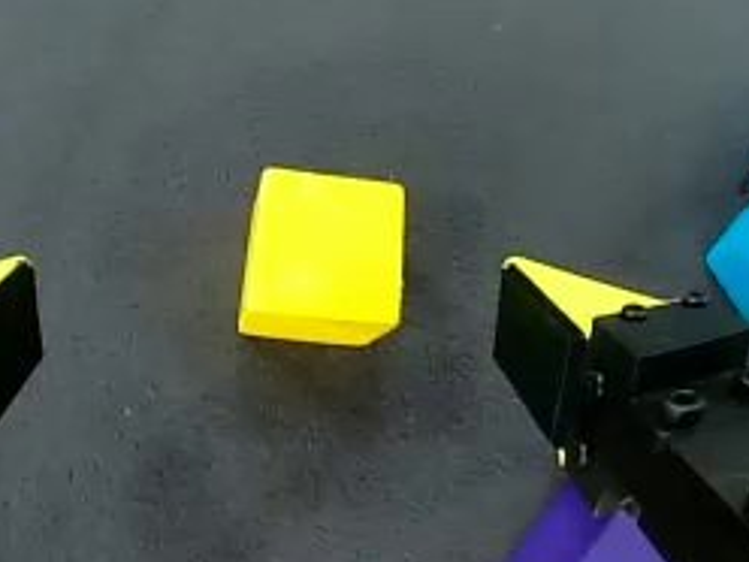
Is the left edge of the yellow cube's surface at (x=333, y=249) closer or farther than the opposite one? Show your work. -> Normal (right, down, forward): (0.23, -0.22, -0.95)
Result: Closer
